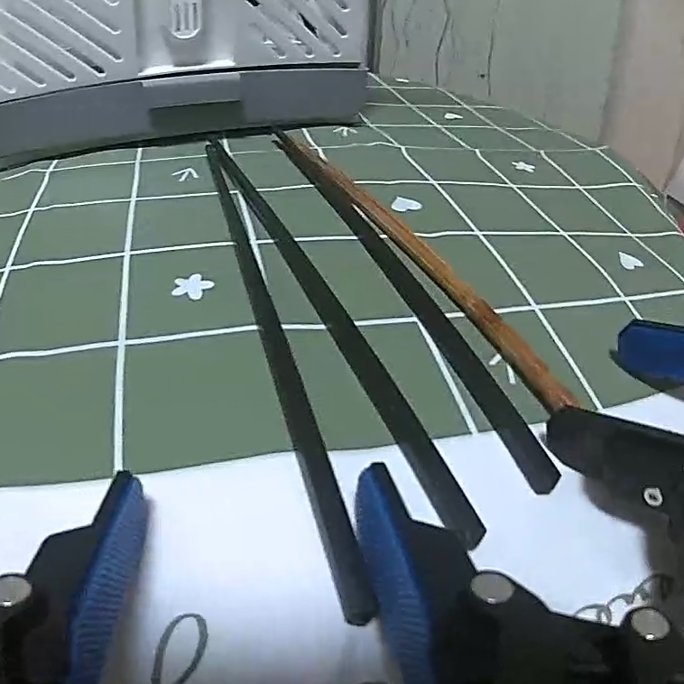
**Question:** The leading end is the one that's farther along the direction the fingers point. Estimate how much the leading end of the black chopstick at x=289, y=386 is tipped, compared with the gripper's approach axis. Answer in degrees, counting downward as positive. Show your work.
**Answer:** Ends: upper x=209, y=150; lower x=365, y=623
Axis, lower to upper (right, down, forward): x=-0.30, y=-0.65, z=0.70
Fingers: x=-0.18, y=-0.25, z=0.95
Result: -27

